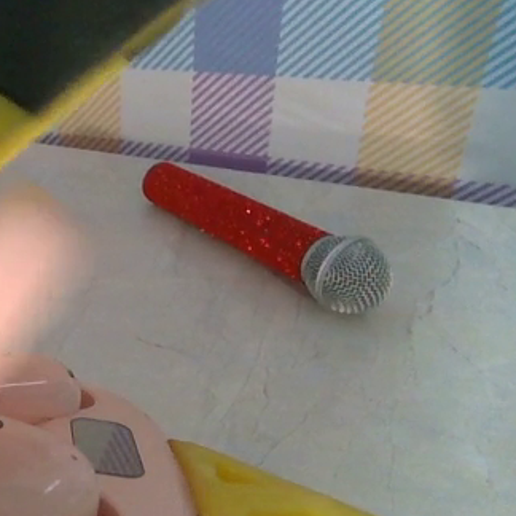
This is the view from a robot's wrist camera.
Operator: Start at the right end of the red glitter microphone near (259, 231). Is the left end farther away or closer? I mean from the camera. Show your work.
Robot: Ends: left (147, 173); right (383, 297)
Axis, right to left (right, down, forward): (-0.66, -0.40, 0.64)
Result: farther away
